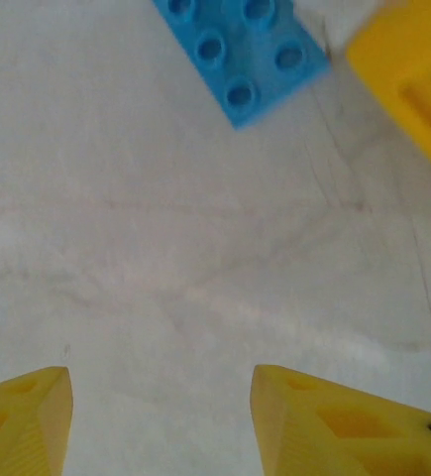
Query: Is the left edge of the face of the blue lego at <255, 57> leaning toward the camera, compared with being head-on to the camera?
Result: No.
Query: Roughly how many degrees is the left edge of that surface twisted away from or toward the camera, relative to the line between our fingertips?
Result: 26 deg away from the camera.
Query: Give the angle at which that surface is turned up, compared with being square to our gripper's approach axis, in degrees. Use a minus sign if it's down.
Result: 4
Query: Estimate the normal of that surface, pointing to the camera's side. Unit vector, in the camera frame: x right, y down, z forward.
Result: (-0.32, 0.34, -0.88)
